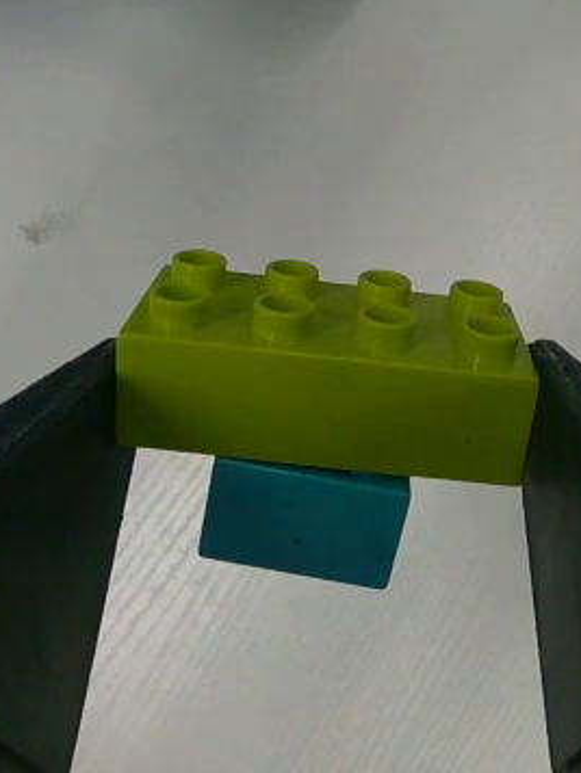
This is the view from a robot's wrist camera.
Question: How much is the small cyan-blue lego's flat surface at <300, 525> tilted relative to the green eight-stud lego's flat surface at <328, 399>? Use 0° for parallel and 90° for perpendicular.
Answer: 1 degree

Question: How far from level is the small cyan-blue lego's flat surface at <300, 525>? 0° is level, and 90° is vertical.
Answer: 35 degrees

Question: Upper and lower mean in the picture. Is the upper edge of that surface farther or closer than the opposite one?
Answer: closer

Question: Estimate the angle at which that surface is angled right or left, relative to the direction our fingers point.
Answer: left by 1 degree

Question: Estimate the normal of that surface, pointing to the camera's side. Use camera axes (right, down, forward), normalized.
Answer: x=-0.08, y=0.48, z=-0.87

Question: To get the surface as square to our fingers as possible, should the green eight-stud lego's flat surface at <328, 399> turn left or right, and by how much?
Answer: turn it right by 1 degree

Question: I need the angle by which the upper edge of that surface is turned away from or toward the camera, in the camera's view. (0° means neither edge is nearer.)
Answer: toward by 29 degrees

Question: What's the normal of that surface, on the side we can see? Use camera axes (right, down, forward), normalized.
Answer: x=-0.08, y=0.46, z=-0.88

